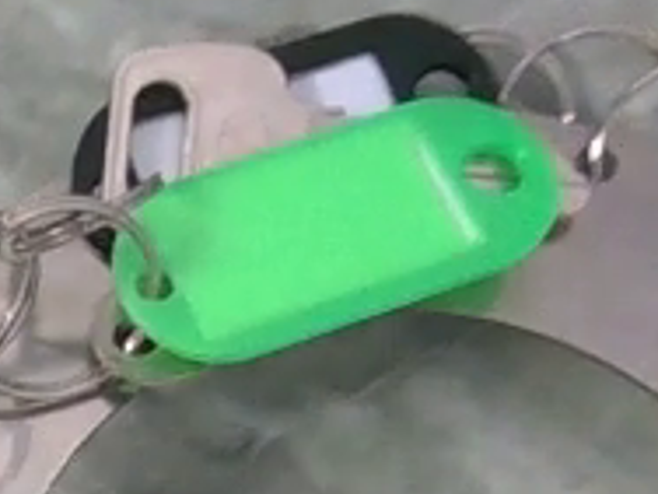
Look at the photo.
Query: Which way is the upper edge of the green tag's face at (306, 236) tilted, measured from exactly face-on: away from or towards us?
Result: Away
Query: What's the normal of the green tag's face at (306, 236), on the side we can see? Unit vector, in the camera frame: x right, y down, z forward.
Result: (0.13, -0.31, -0.94)
